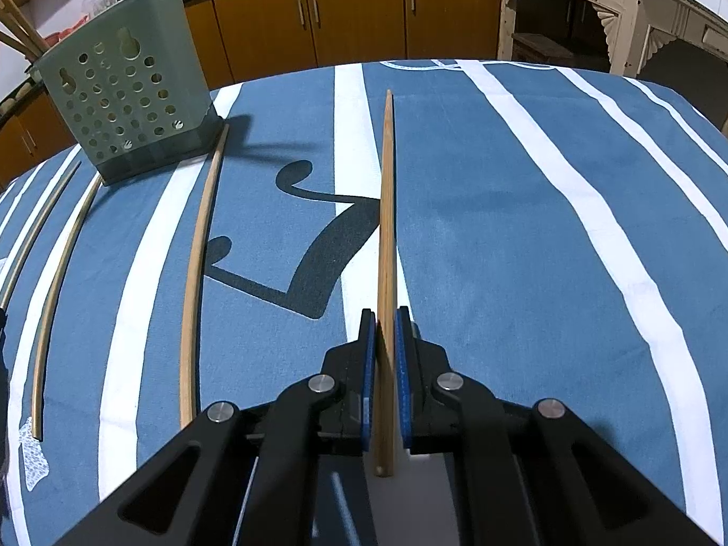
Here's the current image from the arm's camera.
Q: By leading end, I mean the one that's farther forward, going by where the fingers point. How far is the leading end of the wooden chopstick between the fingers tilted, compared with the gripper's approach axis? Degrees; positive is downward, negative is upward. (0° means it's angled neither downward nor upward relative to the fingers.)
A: -34
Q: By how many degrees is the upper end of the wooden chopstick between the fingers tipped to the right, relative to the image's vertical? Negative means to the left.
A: 1
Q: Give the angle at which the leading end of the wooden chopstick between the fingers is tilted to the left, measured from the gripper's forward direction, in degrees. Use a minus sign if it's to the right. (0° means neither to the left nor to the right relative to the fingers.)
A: -1
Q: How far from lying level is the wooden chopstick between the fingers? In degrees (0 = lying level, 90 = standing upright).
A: 1°
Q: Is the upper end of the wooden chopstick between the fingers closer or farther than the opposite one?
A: Farther
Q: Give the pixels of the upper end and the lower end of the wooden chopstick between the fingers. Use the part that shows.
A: <389, 90> and <383, 476>
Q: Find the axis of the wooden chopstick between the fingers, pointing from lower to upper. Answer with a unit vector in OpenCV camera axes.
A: x=0.05, y=-0.82, z=0.57
